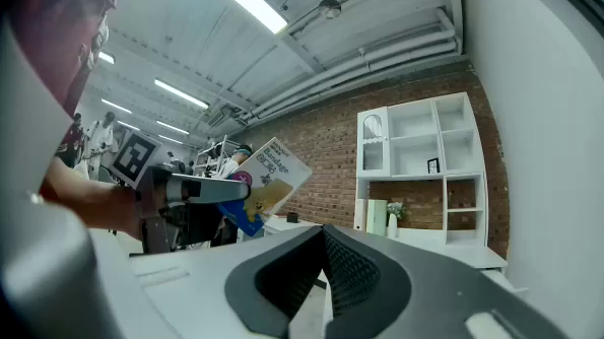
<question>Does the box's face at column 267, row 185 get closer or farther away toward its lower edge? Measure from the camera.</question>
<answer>Closer</answer>
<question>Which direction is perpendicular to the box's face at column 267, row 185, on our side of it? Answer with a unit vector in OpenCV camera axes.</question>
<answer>(0.23, -0.27, -0.94)</answer>
